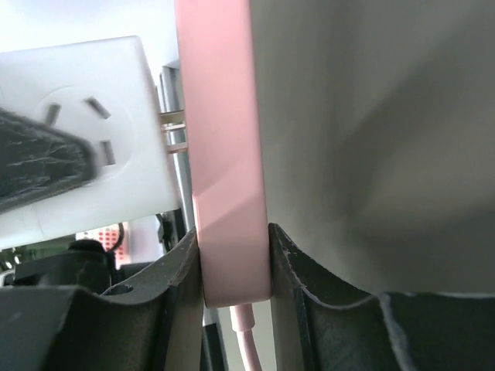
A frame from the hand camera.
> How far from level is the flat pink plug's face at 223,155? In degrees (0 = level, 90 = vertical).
68 deg
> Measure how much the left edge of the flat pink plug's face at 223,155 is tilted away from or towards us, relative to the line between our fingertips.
5 deg towards us
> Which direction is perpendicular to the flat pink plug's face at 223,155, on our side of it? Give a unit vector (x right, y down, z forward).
[0.11, 0.05, -0.99]
